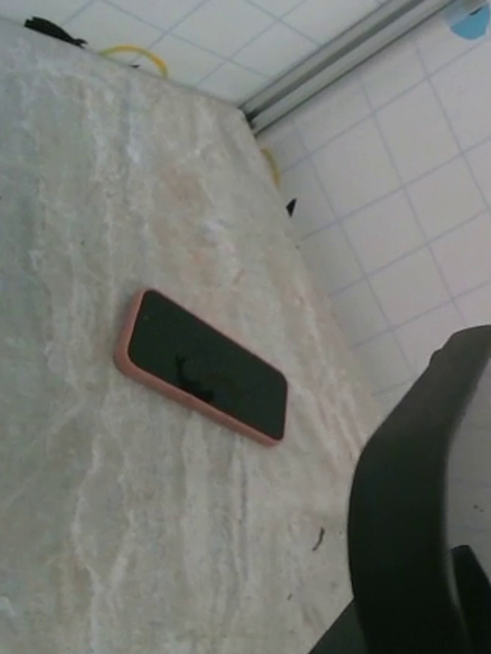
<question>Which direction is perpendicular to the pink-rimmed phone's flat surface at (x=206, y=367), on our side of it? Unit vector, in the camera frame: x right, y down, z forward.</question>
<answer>[0.70, -0.39, -0.60]</answer>
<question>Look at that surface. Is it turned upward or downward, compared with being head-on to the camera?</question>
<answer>up</answer>
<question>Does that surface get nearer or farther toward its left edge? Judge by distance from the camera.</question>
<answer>nearer</answer>
